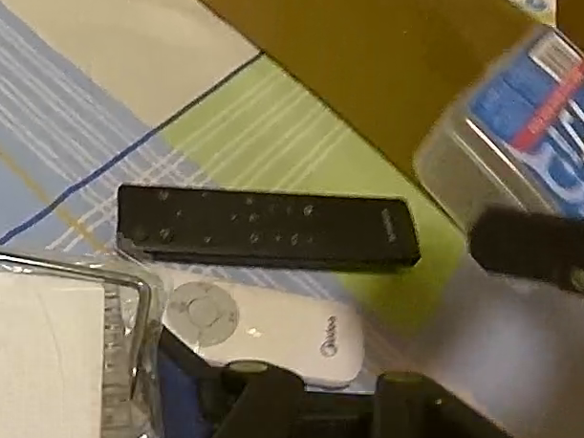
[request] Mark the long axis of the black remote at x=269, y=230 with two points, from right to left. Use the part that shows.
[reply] x=421, y=235 and x=116, y=223
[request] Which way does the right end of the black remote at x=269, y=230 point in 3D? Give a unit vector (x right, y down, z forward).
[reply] (0.95, 0.04, 0.30)
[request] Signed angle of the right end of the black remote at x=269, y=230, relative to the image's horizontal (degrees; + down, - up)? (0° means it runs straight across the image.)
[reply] 2
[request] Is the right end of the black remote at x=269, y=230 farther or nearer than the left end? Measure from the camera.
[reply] Farther.
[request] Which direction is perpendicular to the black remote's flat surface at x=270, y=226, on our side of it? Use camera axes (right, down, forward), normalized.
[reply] (0.27, -0.56, -0.79)
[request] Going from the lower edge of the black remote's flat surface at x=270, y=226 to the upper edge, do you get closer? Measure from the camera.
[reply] No.
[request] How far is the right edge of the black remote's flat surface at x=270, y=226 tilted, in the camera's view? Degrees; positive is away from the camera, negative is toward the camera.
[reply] 17
